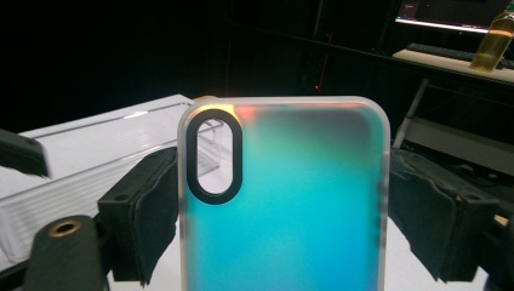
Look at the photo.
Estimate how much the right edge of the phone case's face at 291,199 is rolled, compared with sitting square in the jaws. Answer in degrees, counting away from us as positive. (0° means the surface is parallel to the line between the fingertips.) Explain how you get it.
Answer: Normal (right, down, forward): (0.00, 0.07, -1.00)
Line between the fingertips: (1.00, 0.01, 0.01)
Result: 0
